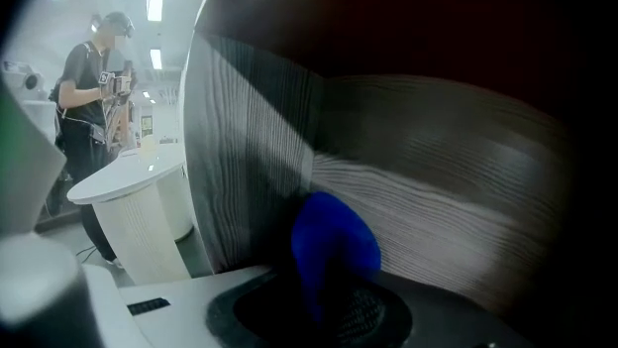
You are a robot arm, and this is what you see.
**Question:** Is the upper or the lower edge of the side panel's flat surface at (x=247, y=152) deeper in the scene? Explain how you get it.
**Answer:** Normal (right, down, forward): [0.71, 0.29, -0.64]
Result: Lower.

